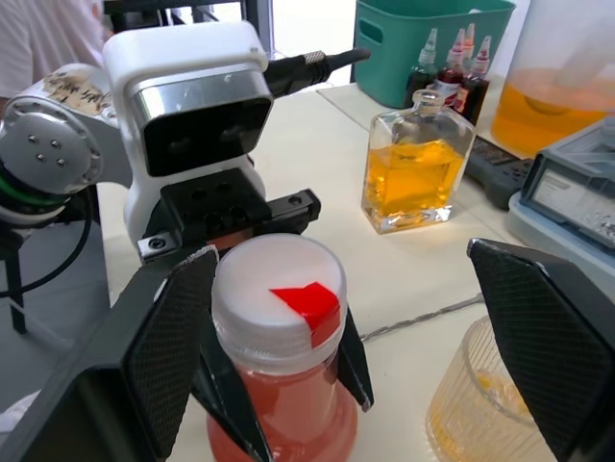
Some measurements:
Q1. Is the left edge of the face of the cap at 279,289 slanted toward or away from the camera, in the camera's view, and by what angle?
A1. 3° away

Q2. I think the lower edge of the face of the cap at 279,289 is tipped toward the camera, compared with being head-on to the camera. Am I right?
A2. yes

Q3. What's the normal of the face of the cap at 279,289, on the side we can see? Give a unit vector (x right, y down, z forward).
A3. x=0.01, y=-0.80, z=-0.60

